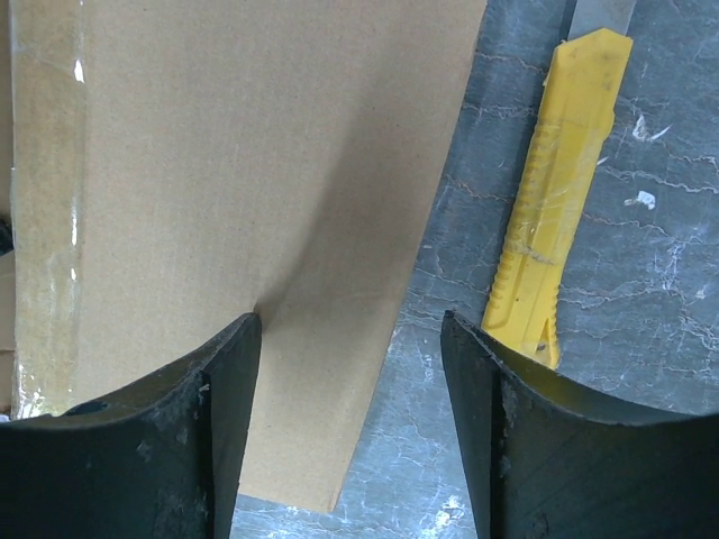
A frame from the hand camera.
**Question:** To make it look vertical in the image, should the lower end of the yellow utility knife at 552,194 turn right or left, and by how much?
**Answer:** turn it 16° right

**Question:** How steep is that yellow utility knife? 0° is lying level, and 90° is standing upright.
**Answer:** 1°

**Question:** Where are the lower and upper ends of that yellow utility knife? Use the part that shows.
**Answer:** 507,355 and 606,0

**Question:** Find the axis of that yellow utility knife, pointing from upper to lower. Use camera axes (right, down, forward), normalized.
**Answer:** (-0.13, 0.93, 0.35)

